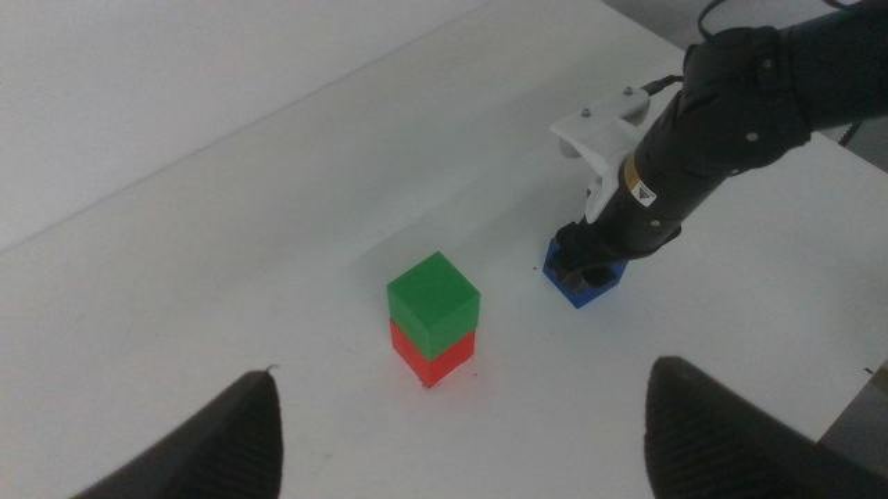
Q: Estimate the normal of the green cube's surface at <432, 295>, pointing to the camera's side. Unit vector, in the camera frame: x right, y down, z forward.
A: x=-0.03, y=-0.53, z=-0.85
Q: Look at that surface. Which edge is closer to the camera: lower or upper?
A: the lower edge
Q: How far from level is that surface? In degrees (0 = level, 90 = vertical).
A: 5°
